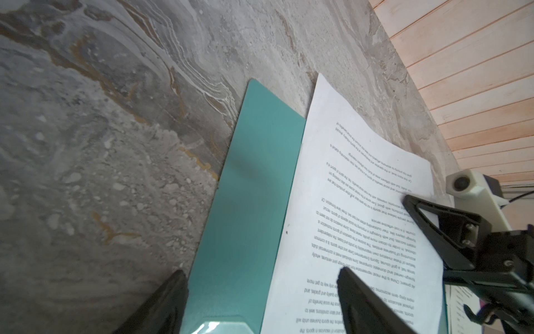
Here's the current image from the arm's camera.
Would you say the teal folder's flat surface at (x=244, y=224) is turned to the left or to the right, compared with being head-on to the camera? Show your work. Normal (right, down, forward): (0.59, -0.14, -0.79)
Result: right
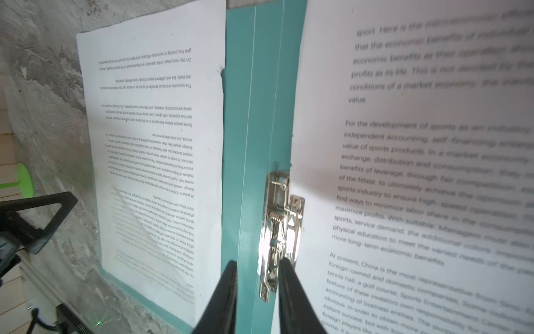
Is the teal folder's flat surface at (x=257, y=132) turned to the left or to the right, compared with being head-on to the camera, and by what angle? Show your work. Normal (right, down, forward): (-0.35, 0.17, -0.92)
Result: left by 24 deg
